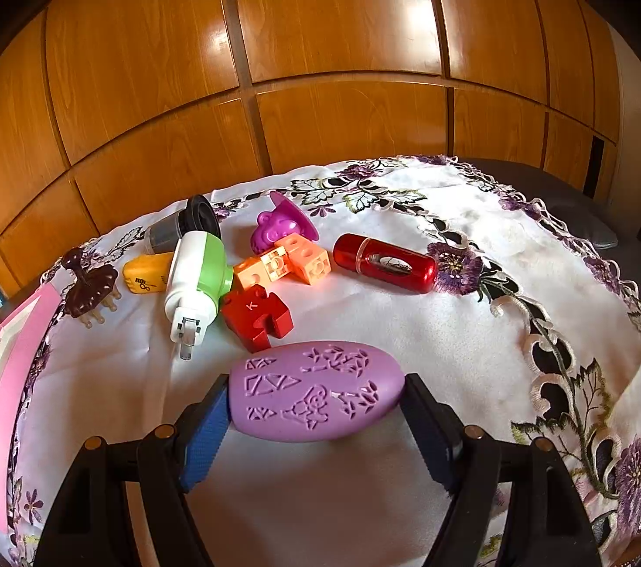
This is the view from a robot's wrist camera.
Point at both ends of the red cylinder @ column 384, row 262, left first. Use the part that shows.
column 334, row 246 and column 435, row 279
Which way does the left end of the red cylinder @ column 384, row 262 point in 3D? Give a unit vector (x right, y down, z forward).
[-0.83, -0.31, 0.45]
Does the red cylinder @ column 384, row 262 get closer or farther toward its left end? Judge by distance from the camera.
farther
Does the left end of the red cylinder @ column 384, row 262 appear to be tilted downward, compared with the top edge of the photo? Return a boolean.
false
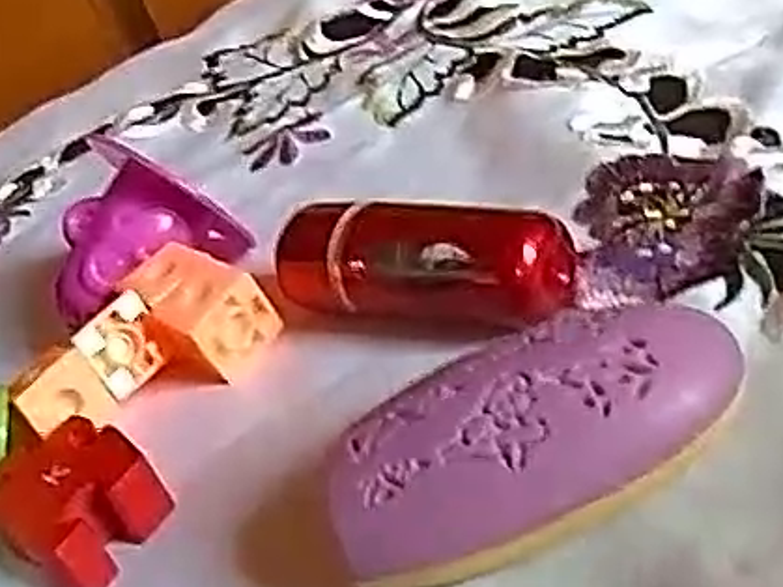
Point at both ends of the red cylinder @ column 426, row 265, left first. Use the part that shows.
column 275, row 263 and column 578, row 271
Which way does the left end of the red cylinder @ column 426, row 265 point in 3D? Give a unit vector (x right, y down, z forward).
[-0.83, -0.04, 0.56]
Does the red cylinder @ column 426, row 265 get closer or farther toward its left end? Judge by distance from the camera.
farther
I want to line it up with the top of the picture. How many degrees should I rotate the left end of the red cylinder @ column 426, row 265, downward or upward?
turn it 2° down
